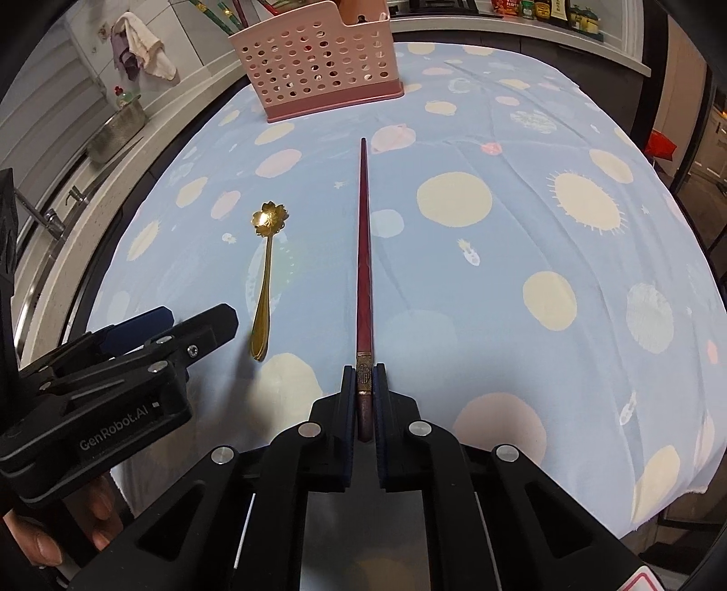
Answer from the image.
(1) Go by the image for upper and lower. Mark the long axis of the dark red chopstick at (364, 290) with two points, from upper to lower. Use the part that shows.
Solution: (363, 138) and (365, 442)
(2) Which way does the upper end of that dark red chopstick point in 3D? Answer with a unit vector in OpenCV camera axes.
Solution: (0.00, -0.85, 0.52)
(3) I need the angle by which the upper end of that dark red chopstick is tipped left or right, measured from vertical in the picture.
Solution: 0°.
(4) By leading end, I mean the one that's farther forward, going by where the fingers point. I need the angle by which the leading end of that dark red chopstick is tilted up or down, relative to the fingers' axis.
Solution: Up by 46°.
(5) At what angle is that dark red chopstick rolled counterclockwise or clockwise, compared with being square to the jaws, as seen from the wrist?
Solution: Counterclockwise by 1°.
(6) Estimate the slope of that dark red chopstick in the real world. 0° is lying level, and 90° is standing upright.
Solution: 2°.
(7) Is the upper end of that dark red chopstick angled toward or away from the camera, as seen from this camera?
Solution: Away.
